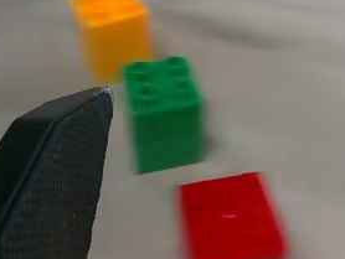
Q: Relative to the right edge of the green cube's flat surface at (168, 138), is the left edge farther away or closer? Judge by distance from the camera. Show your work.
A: Normal (right, down, forward): x=0.21, y=0.71, z=-0.67
Result: closer
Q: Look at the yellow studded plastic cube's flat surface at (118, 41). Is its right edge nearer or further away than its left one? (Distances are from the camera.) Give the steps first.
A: Normal (right, down, forward): x=0.35, y=0.65, z=-0.68
Result: further away
